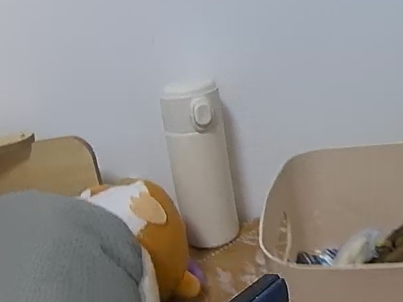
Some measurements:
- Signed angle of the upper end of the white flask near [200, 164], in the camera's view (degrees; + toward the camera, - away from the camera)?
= 22
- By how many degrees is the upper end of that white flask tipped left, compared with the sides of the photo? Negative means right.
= 9
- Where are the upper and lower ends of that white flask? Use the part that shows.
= [189, 80] and [216, 248]
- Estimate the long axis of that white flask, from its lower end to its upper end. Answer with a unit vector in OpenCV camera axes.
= (-0.15, -0.93, -0.34)
